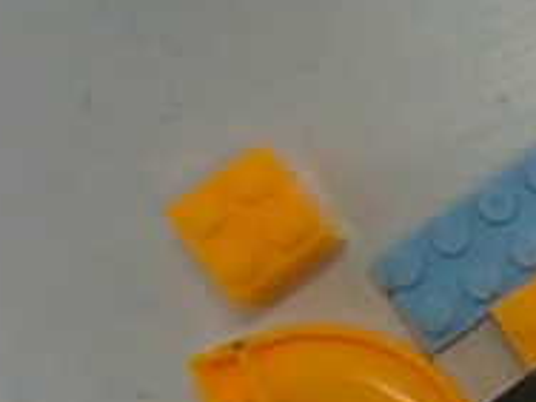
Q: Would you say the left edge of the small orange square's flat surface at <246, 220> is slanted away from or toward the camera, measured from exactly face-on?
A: away from the camera
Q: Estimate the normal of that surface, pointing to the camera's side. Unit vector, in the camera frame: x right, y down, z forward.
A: (-0.26, -0.14, -0.95)
